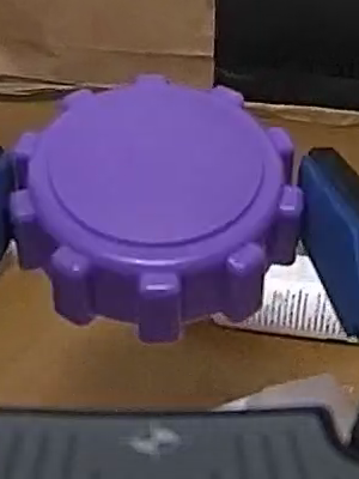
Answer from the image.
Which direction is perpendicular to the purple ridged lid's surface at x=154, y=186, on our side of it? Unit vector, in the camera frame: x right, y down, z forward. x=0.06, y=-0.55, z=-0.83
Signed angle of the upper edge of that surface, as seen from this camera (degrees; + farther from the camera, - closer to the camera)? 37
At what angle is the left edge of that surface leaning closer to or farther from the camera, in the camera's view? closer by 3°
